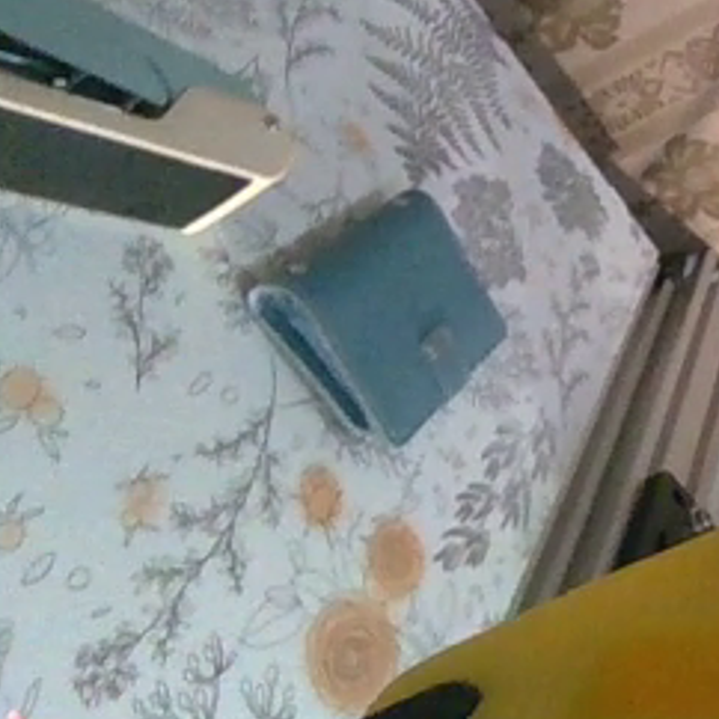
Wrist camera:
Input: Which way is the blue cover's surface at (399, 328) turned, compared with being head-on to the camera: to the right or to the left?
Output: right
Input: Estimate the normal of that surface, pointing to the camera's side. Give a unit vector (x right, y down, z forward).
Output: [0.71, -0.30, -0.64]
